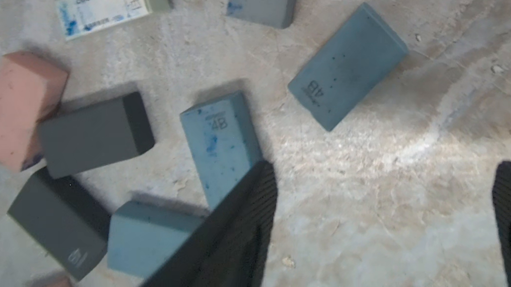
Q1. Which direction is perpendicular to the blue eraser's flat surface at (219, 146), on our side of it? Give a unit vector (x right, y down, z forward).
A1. (-0.43, 0.42, -0.80)

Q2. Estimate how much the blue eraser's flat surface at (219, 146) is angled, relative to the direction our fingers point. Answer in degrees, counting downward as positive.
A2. -23

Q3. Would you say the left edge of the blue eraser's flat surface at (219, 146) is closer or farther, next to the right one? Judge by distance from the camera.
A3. farther

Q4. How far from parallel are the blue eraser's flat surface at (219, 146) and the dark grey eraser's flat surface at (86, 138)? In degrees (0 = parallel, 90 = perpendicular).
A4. 1 deg

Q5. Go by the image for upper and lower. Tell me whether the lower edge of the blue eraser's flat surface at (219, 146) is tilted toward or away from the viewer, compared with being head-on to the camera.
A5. away from the viewer

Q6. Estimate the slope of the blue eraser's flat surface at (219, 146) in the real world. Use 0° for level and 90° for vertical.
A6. 0 deg

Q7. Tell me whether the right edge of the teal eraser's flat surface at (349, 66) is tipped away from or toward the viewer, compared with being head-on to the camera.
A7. toward the viewer

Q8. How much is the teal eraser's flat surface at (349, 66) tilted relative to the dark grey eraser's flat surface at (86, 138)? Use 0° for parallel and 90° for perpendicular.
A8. 0 deg

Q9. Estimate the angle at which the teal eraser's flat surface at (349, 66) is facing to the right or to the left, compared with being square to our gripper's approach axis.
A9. to the left by 5 deg

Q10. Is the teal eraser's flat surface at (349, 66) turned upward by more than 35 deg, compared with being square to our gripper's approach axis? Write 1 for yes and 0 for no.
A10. 0

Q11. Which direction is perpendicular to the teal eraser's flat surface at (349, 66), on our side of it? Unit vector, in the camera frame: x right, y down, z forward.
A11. (-0.42, 0.43, -0.80)

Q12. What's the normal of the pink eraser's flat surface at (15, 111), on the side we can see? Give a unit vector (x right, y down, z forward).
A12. (-0.42, 0.43, -0.80)

